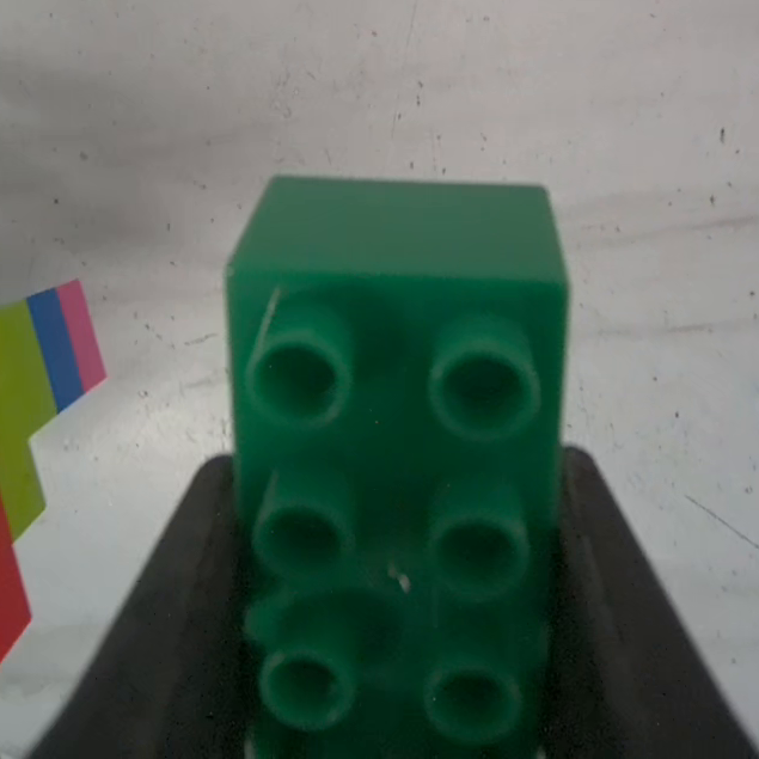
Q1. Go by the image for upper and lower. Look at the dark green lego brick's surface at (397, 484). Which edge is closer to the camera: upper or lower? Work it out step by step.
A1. Normal (right, down, forward): [-0.05, 0.50, -0.86]
Result: the upper edge

